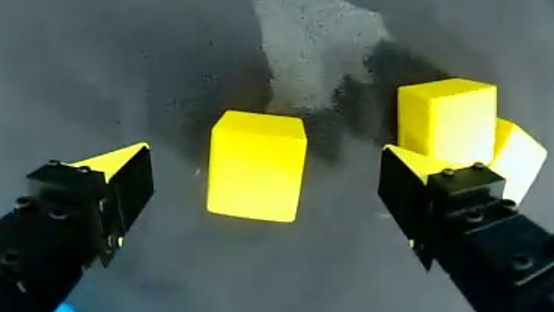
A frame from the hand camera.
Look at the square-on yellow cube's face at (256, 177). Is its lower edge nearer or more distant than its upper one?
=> More distant.
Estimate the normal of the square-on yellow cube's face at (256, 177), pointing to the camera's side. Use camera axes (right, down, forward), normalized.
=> x=0.04, y=0.38, z=-0.92
